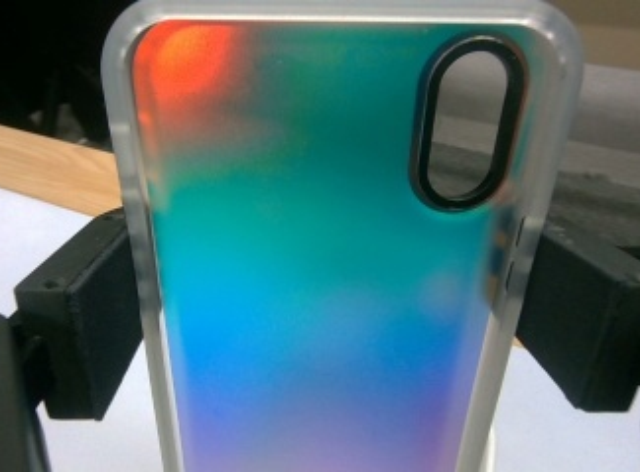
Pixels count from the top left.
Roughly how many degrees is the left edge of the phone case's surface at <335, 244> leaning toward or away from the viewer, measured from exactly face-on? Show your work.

Normal (right, down, forward): [0.05, 0.36, -0.93]
Result: 5 degrees toward the viewer

